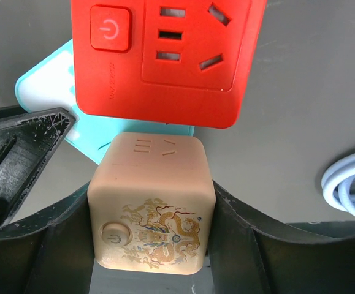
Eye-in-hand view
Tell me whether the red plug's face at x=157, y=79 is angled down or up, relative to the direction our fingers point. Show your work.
Normal (right, down, forward): [-0.04, 0.40, -0.92]
Fingers: [-0.05, -0.76, 0.65]
Result: up
